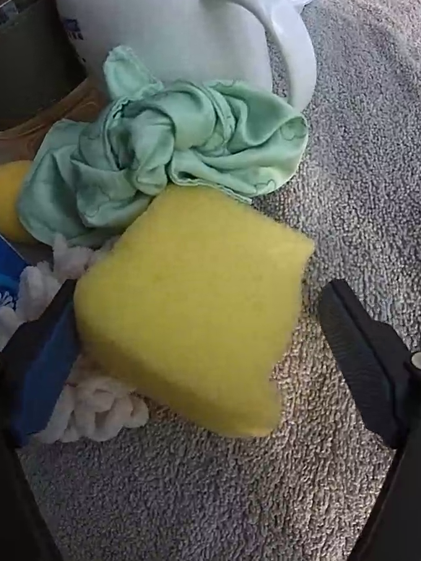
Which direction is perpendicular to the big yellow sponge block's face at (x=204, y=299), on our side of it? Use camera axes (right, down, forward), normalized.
(0.15, -0.46, -0.88)
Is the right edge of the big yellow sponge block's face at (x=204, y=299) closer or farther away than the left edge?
Farther away.
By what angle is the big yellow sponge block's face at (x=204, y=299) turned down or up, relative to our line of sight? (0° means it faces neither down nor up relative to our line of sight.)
Up by 25 degrees.
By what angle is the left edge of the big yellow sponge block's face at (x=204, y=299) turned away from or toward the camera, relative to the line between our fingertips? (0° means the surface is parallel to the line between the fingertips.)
Toward by 7 degrees.
